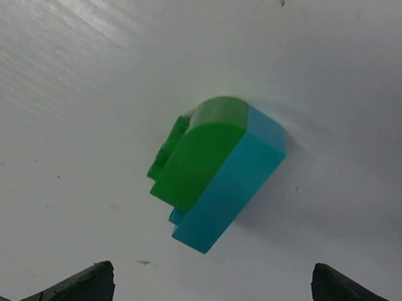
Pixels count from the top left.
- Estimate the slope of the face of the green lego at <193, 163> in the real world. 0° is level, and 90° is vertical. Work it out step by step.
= Normal (right, down, forward): (-0.17, 0.39, -0.91)
Up: (-0.13, 0.42, -0.90)
Result: 3 degrees
